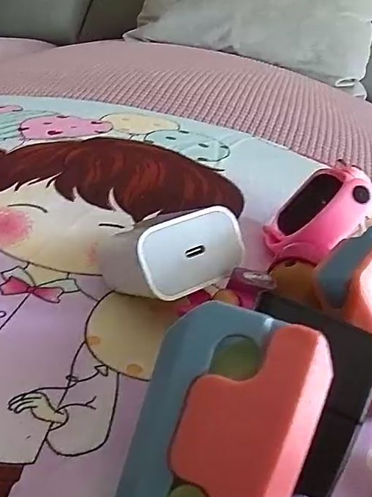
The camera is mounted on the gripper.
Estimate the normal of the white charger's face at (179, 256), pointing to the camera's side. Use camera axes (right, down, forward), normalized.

[0.51, -0.05, -0.86]

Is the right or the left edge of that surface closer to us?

left

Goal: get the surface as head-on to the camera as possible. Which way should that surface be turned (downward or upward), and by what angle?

turn it down by 2°

